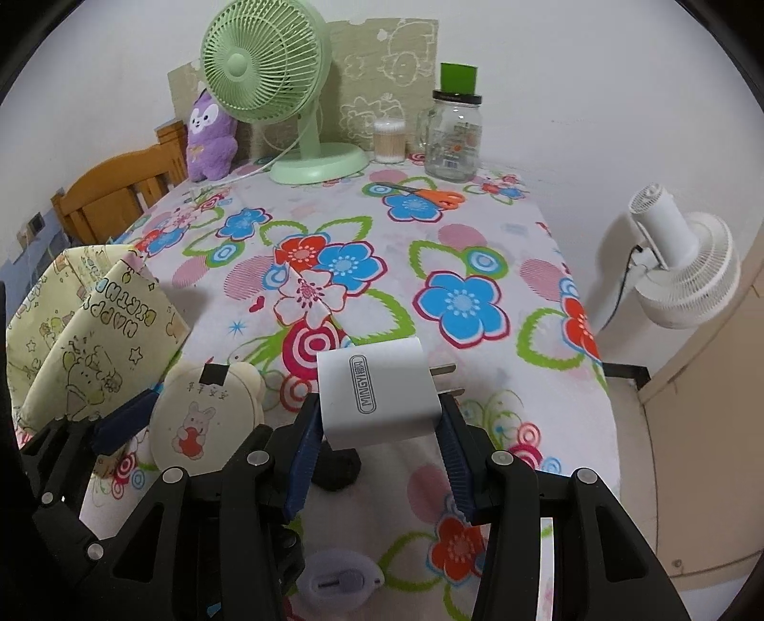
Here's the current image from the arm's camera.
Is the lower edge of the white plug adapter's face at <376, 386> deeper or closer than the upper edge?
Closer
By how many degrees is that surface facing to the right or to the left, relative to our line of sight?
3° to the left
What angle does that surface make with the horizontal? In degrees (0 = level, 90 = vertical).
1°
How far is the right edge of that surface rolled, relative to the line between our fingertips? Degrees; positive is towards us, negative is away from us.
2
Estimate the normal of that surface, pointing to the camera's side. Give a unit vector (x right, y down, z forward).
x=-0.03, y=-0.68, z=-0.74
